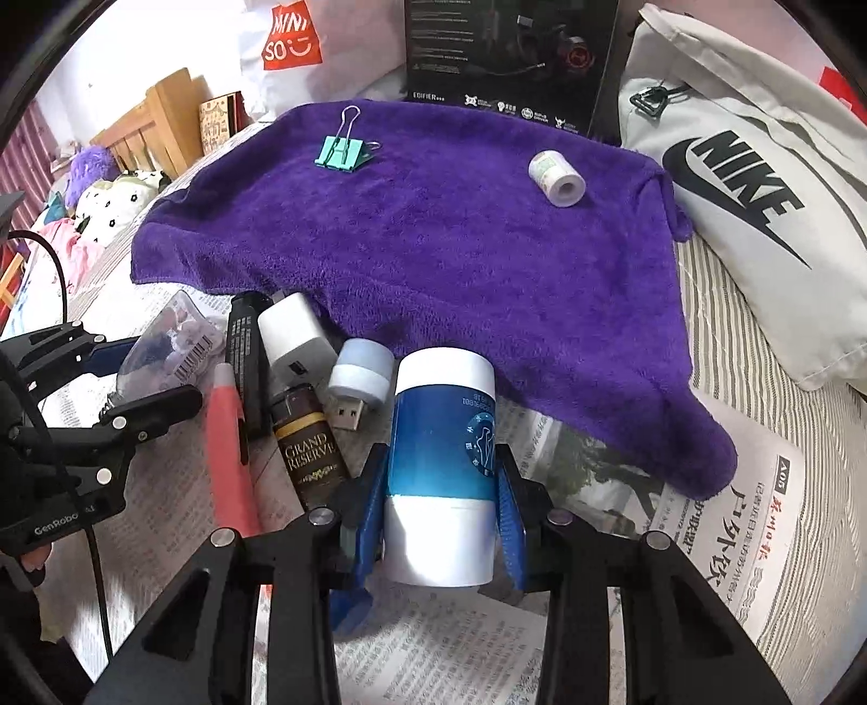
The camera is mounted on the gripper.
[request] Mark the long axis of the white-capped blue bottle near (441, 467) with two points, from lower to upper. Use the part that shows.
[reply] (435, 586) and (446, 347)
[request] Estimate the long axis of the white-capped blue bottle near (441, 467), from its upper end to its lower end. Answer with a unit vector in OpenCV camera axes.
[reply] [-0.06, 0.87, -0.49]
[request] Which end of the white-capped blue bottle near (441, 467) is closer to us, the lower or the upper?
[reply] the lower end
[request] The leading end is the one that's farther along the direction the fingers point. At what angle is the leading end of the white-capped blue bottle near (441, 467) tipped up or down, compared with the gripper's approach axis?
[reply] up by 49 degrees
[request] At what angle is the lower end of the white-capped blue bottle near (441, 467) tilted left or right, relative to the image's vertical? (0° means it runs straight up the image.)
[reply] left by 3 degrees
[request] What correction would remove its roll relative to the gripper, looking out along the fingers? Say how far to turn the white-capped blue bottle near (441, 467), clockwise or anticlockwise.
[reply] turn it anticlockwise by 4 degrees
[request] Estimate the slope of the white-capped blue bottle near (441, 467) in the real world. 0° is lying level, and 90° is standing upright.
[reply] 0 degrees
